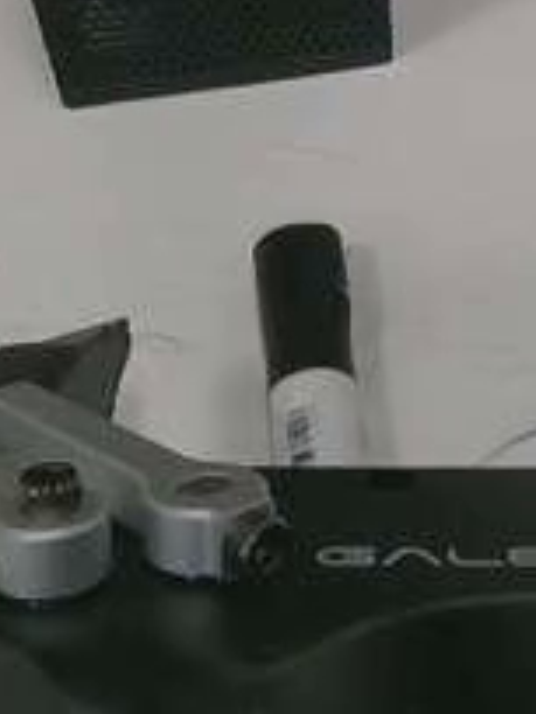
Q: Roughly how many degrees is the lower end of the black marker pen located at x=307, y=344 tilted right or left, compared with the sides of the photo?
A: right by 7 degrees
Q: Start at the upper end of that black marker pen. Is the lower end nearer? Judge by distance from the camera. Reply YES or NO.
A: YES
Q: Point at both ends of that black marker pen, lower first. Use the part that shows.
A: x=323, y=468 and x=291, y=225
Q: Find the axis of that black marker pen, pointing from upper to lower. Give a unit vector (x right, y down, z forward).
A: (0.09, 0.80, -0.59)
